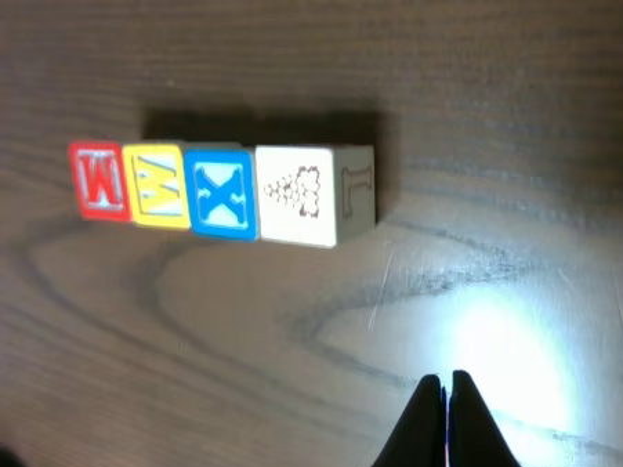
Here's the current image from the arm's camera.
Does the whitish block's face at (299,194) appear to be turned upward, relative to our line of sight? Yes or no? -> no
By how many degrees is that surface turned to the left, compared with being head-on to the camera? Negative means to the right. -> 36
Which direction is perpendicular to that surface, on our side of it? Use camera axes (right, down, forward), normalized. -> x=-0.56, y=0.22, z=-0.79
